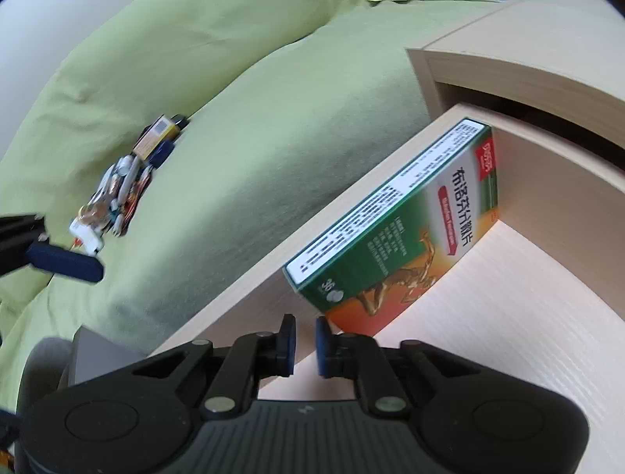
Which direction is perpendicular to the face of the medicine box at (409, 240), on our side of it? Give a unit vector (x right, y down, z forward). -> (0.41, 0.47, -0.78)
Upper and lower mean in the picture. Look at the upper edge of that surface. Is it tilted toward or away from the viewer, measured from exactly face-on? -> Toward
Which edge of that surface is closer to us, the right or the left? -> Left
